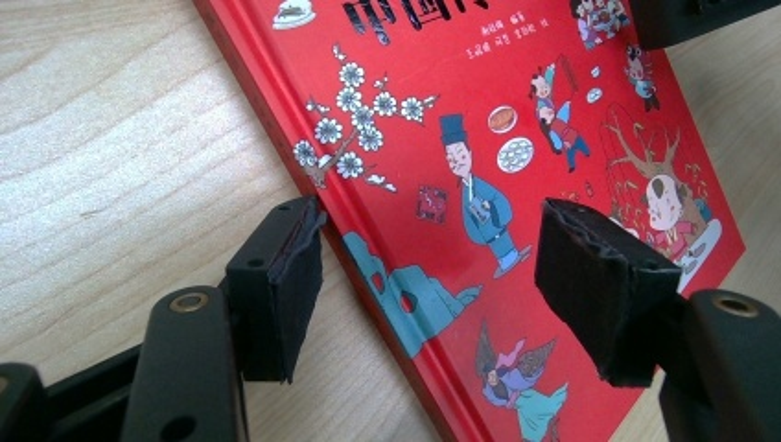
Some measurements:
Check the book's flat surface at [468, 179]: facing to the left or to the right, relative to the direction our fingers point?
Right
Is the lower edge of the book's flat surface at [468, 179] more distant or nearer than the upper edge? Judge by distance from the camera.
Nearer
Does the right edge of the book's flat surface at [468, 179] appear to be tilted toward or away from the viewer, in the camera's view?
Away
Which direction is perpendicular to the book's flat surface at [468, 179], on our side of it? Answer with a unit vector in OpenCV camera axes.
(0.44, -0.12, -0.89)
